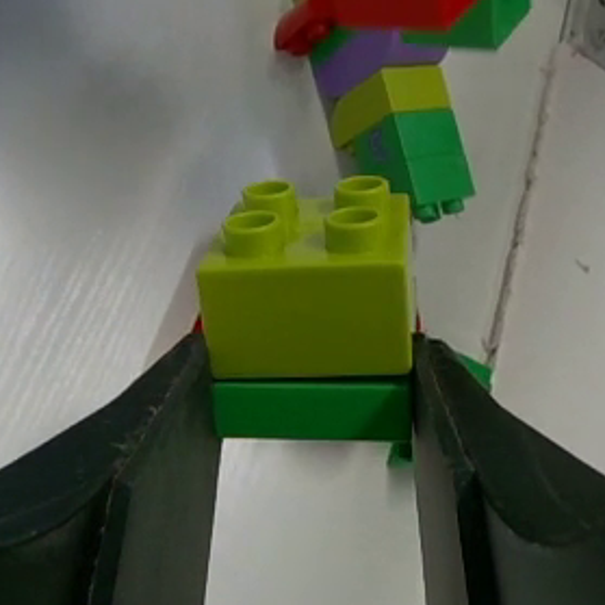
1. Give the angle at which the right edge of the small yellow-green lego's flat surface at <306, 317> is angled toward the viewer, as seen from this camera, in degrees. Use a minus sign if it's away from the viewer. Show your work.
Normal (right, down, forward): [-0.13, 0.42, -0.90]
Result: 8
